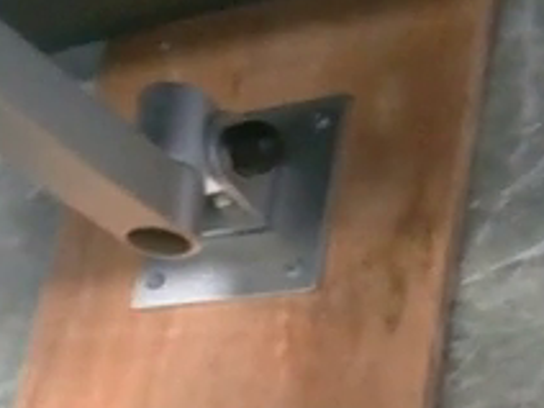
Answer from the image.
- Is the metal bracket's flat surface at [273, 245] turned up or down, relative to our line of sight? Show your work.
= Normal (right, down, forward): x=-0.49, y=-0.51, z=-0.70
Result: Up.
